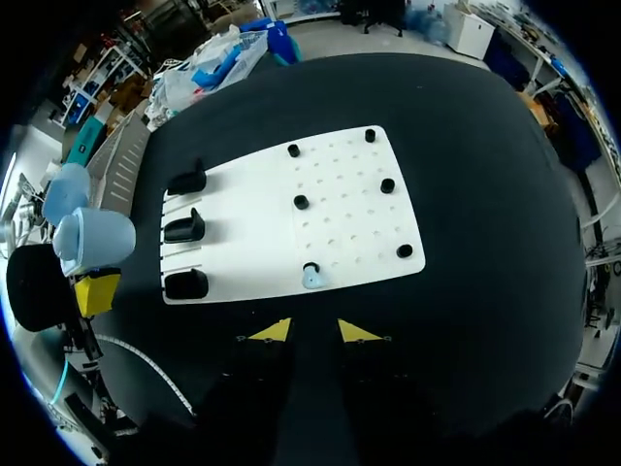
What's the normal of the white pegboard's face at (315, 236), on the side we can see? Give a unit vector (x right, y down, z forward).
[-0.20, -0.21, -0.96]
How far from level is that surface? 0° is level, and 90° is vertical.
0 deg
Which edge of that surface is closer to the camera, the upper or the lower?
the lower edge
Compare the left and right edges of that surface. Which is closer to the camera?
the right edge
